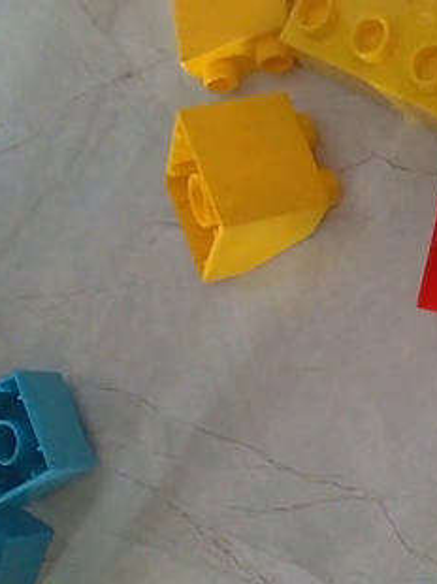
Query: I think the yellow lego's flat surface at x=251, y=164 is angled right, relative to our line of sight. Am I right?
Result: Yes.
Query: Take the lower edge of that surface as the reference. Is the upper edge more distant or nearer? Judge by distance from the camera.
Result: More distant.
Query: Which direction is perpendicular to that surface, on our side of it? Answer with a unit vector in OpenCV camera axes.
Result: (0.18, -0.37, -0.91)
